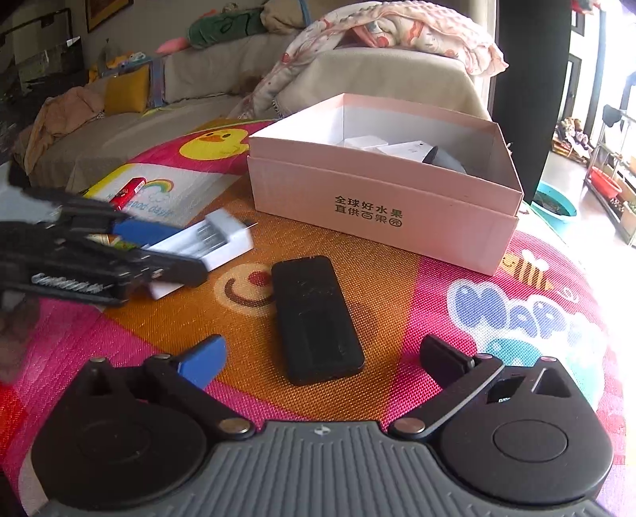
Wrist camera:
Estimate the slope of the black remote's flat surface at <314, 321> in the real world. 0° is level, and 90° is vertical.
1 degree.
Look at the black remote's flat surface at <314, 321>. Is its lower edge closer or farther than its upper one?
Closer.
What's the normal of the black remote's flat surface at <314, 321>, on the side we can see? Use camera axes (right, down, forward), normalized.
x=-0.03, y=-0.74, z=-0.67
